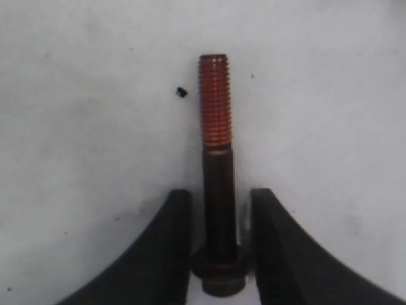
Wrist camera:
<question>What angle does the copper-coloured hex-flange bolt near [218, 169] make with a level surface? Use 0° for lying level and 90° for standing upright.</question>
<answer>5°</answer>
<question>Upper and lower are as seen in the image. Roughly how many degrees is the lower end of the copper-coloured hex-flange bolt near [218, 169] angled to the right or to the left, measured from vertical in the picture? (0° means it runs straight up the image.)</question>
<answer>1° right</answer>
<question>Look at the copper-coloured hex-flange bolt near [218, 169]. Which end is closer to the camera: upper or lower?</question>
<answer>upper</answer>
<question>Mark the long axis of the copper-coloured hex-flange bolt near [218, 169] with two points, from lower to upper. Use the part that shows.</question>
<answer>[220, 296] and [215, 54]</answer>
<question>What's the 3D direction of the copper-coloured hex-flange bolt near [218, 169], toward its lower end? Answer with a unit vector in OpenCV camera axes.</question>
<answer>[0.03, 0.97, 0.25]</answer>
